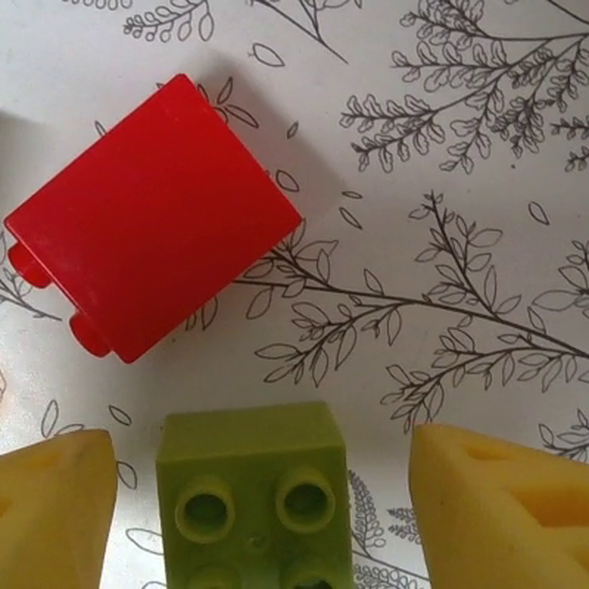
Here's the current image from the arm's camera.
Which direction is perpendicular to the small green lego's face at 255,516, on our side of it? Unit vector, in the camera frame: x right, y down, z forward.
(0.09, 0.17, -0.98)
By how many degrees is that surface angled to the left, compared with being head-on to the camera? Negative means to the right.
-2
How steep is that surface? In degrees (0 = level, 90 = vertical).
2 deg
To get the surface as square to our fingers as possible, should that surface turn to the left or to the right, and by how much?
turn it to the left by 1 deg
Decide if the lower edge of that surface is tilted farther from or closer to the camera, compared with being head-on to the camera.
farther from the camera
